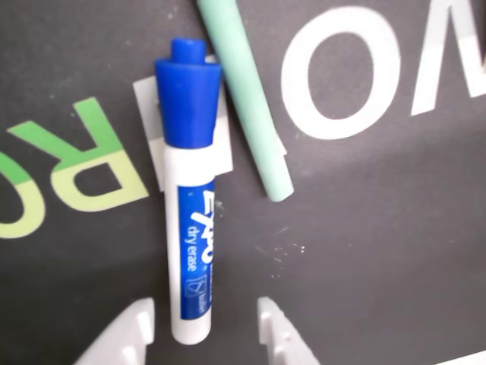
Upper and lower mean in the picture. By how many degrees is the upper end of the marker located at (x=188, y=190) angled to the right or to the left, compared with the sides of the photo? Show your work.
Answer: Ends: upper (x=185, y=39); lower (x=192, y=344)
Result: 1° left.
